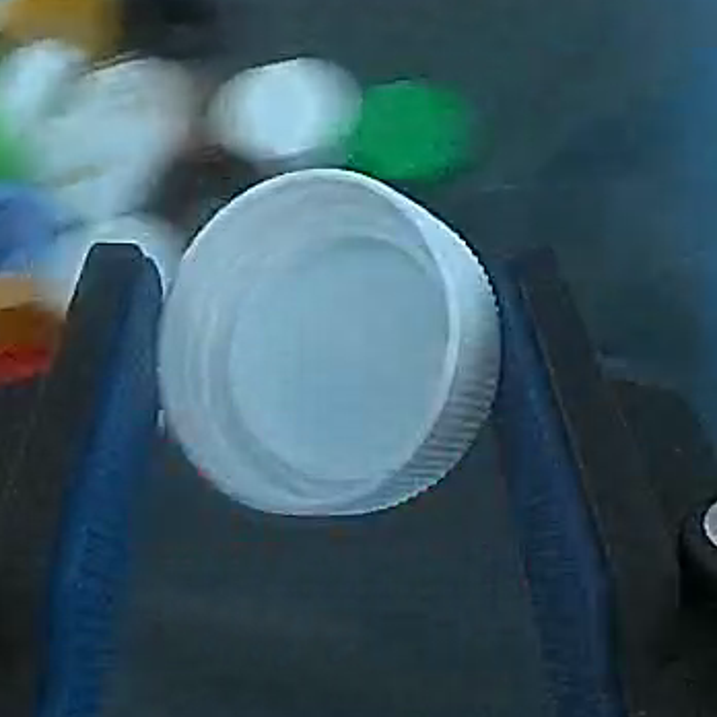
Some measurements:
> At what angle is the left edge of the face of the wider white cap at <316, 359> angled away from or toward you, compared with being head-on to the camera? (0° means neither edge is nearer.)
away by 11°
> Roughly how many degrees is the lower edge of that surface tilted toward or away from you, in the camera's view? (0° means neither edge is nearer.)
toward by 7°
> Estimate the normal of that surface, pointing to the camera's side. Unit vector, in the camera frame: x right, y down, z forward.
x=-0.16, y=-0.13, z=-0.98
